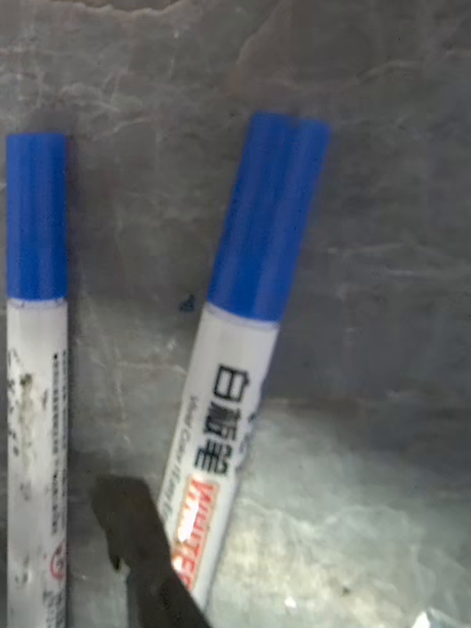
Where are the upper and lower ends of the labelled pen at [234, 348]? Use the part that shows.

[294, 116] and [172, 593]

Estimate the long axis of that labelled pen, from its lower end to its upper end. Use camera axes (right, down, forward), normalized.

[0.26, -0.94, -0.23]

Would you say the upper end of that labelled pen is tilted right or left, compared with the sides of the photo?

Right.

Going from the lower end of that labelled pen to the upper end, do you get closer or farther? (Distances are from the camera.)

Closer.

